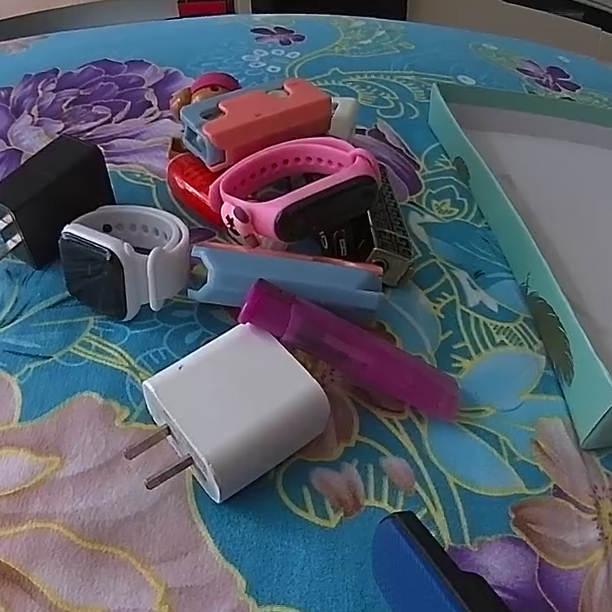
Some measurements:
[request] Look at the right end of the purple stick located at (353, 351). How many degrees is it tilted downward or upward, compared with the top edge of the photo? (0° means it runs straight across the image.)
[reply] 29° down
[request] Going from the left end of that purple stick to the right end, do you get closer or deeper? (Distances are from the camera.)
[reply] Deeper
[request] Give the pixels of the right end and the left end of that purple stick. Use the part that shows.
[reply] (458, 412) and (247, 293)
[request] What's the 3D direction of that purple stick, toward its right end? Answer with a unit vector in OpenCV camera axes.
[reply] (0.86, 0.46, 0.20)
